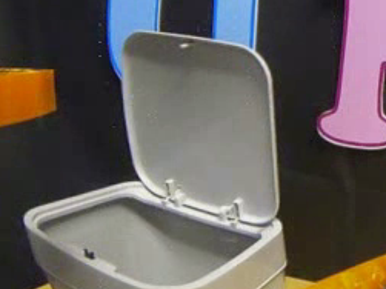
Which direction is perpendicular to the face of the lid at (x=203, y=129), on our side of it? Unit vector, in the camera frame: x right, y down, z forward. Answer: x=-0.64, y=0.28, z=-0.71
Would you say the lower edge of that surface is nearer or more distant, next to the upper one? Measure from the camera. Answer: more distant
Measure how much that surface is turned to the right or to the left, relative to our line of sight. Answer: 41 deg to the left
